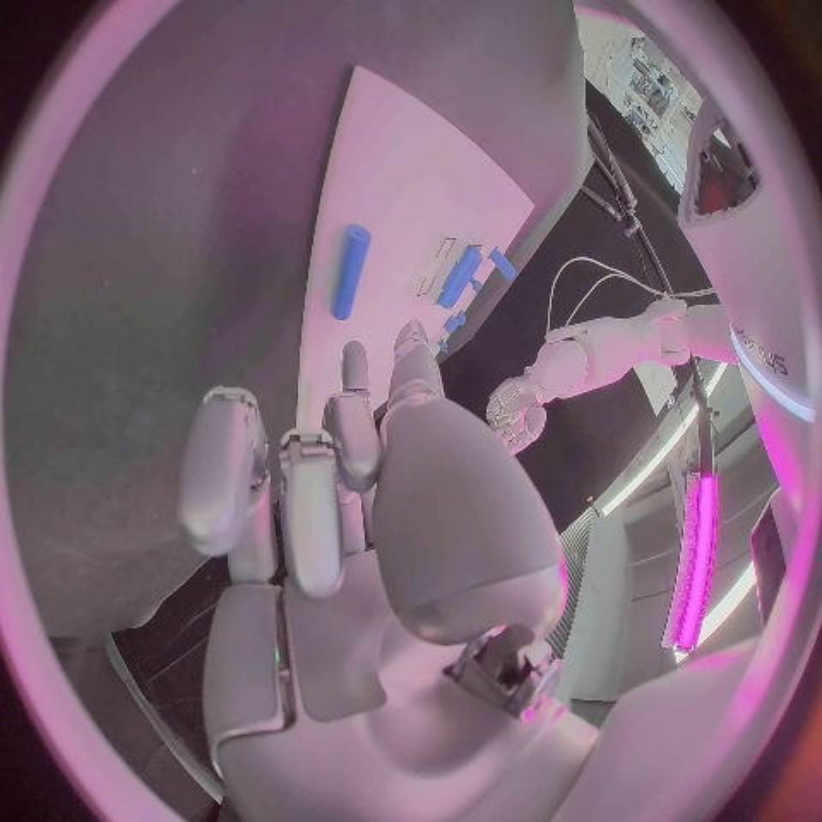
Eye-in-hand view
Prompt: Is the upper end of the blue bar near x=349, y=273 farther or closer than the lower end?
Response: closer

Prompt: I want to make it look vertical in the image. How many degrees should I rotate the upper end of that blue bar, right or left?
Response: turn it 14° left

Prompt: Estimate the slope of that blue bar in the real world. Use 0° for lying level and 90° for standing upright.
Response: 2°

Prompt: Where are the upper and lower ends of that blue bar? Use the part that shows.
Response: x=361, y=227 and x=339, y=319

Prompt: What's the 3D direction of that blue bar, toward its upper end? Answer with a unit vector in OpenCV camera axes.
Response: [0.42, -0.51, -0.75]

